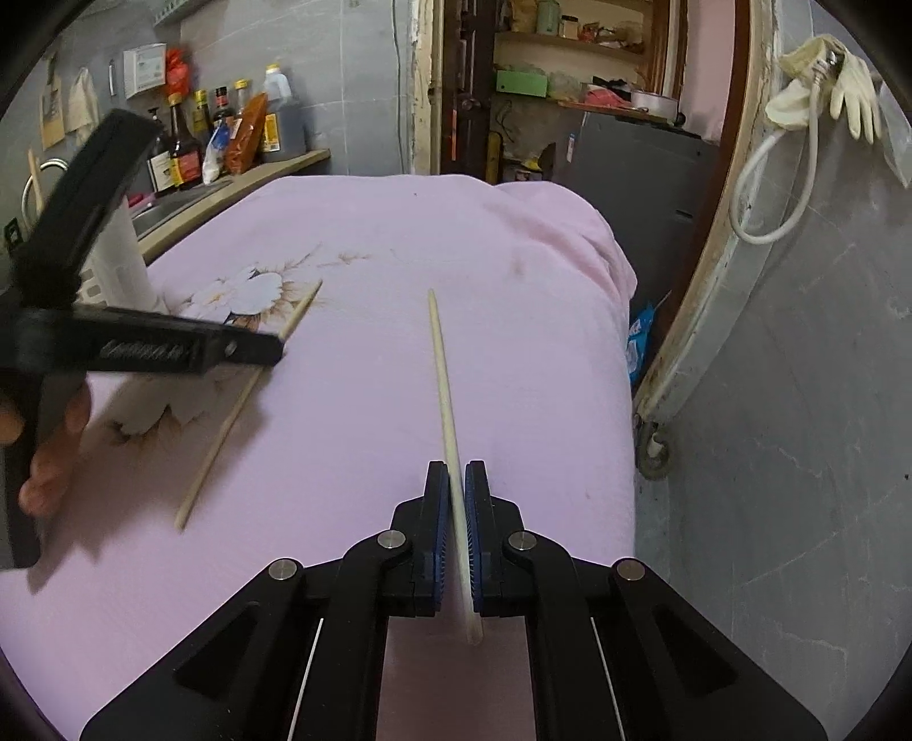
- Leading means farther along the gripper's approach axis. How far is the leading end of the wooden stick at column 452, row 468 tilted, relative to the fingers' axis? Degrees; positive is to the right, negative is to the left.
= -7
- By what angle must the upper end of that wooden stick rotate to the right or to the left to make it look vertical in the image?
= turn it 7 degrees right
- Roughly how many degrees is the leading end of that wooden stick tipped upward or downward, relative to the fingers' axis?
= 31 degrees up
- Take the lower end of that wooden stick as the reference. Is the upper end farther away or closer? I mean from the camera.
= farther away
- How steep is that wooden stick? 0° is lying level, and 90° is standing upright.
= 3 degrees
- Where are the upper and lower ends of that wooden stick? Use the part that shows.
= column 432, row 289 and column 474, row 645
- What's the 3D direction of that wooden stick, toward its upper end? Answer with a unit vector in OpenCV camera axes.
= x=-0.11, y=-0.69, z=0.71
